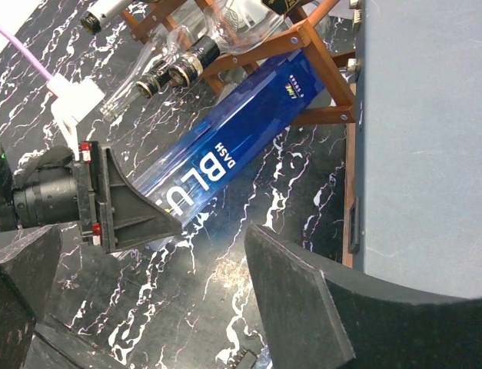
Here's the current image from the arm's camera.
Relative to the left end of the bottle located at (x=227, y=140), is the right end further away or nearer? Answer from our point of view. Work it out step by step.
Ends: right (x=310, y=60); left (x=156, y=209)
Axis, left to right (right, down, forward): (0.66, -0.68, 0.32)
Result: Further away
